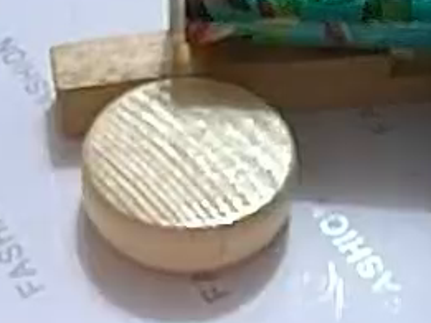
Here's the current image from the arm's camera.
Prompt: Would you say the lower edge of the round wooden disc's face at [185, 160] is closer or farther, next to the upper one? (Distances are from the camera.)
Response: closer

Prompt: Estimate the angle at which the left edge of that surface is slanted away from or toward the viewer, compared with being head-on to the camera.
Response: 1° toward

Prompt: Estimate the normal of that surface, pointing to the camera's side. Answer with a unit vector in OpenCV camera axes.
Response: (0.04, -0.62, -0.78)

